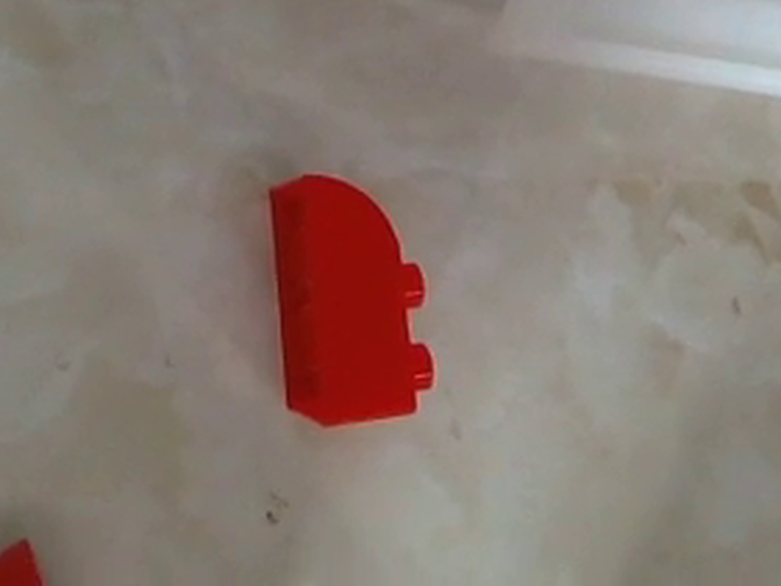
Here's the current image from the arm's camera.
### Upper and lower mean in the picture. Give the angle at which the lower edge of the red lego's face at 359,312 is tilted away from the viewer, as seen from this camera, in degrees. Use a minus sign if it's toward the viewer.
2

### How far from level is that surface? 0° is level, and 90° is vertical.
5 degrees

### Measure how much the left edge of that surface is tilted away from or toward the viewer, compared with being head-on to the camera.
11 degrees toward

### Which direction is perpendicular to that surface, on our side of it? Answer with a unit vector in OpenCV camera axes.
[0.22, 0.02, -0.98]

